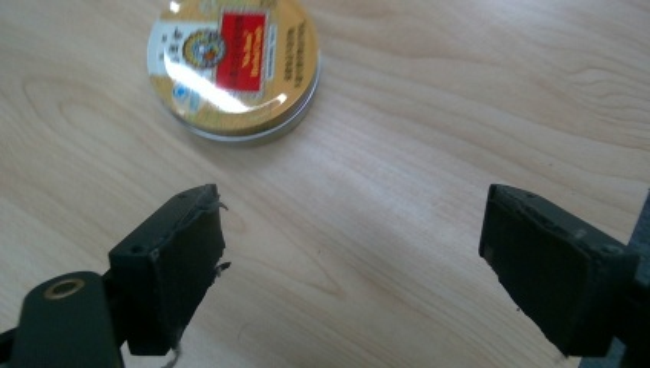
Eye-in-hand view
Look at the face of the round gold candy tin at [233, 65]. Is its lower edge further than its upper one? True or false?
False.
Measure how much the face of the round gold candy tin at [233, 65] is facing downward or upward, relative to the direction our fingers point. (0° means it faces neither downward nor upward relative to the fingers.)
Up by 29 degrees.
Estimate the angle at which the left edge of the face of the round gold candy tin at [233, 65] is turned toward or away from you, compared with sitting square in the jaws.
Toward by 2 degrees.
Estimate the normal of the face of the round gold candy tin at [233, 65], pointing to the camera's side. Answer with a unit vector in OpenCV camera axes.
(0.04, -0.20, -0.98)
